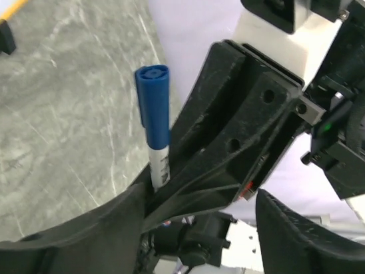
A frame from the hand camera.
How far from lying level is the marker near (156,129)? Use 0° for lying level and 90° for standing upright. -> 27°
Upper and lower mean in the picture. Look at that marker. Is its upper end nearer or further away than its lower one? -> nearer
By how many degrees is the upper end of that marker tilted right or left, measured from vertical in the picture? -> 6° left
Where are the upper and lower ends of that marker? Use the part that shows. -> (150,65) and (162,190)
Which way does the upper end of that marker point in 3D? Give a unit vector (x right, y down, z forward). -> x=0.02, y=-0.65, z=-0.76
